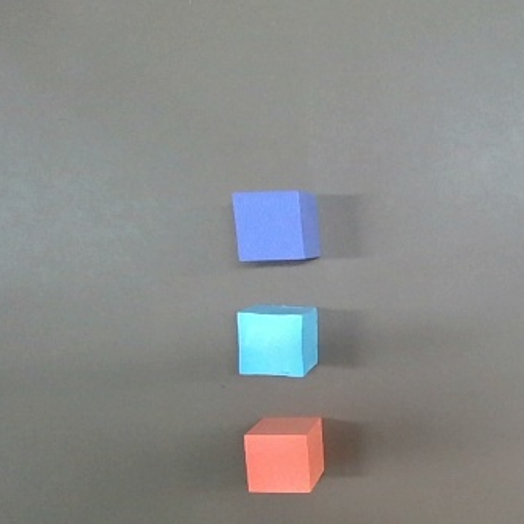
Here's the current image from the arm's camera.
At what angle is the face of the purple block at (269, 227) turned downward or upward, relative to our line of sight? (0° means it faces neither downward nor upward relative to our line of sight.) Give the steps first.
Normal (right, down, forward): x=-0.32, y=0.09, z=-0.94
Result: downward by 2 deg

